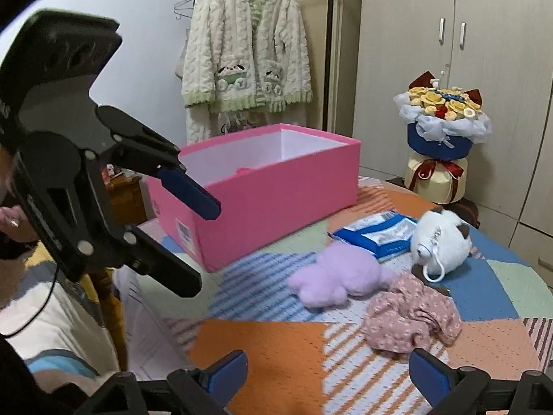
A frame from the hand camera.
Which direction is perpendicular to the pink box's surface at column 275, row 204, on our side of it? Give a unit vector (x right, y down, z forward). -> (0.62, 0.33, -0.71)
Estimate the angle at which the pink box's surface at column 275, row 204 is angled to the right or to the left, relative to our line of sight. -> 41 deg right
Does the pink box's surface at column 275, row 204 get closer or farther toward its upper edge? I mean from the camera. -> closer
